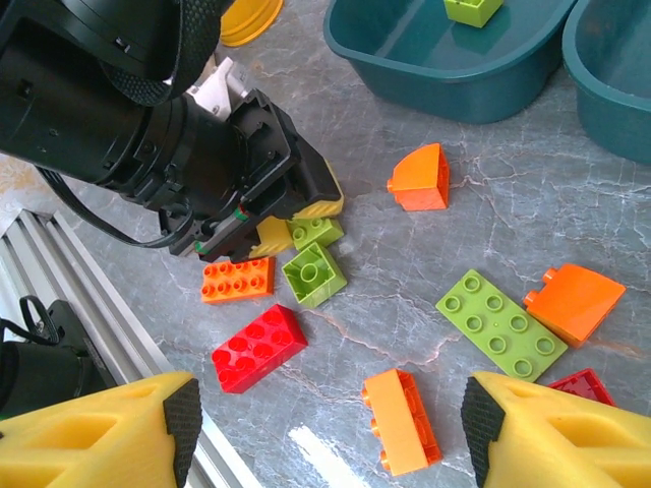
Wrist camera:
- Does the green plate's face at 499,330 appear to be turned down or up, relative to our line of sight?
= up
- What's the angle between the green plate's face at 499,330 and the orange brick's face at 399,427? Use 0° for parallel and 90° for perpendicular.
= 1 deg
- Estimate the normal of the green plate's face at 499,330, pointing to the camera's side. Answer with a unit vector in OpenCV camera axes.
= [-0.46, -0.36, -0.81]
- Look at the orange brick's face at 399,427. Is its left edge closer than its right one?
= no
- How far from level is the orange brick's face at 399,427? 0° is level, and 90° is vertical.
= 0 deg
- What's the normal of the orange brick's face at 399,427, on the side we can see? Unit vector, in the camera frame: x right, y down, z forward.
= [-0.45, -0.35, -0.82]
